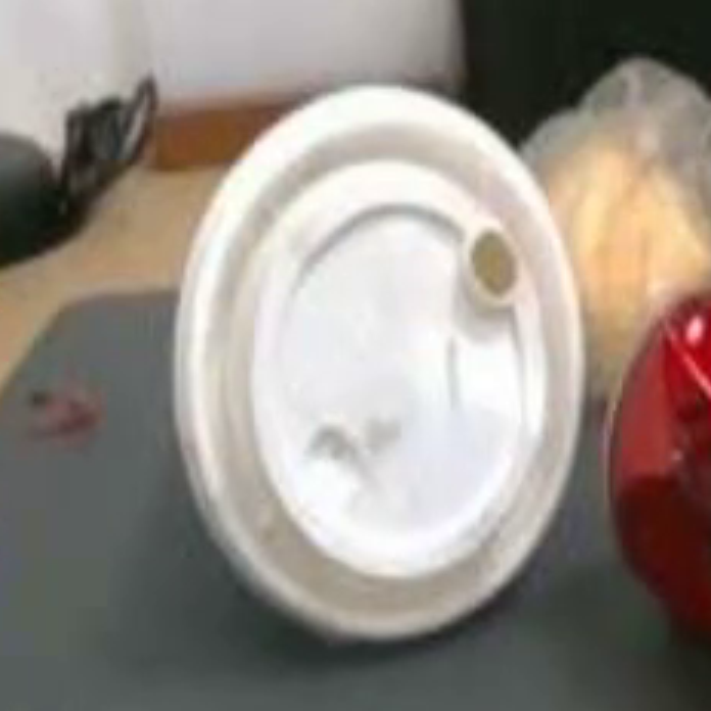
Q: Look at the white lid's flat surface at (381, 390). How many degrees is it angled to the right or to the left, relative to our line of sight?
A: Right by 9 deg.
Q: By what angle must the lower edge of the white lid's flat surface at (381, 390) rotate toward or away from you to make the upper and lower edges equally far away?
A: 0 deg.
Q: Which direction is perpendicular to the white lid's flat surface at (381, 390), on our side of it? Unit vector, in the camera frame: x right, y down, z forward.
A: (0.15, -0.02, -0.99)
